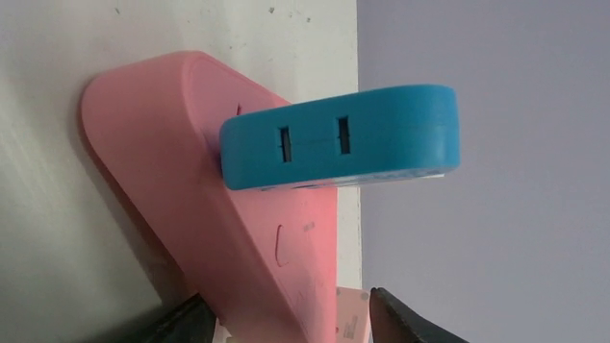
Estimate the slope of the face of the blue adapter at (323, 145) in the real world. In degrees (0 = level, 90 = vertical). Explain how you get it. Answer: Normal (right, down, forward): (-0.28, 0.07, -0.96)
Up: (0.95, 0.04, -0.32)
Result: 88°
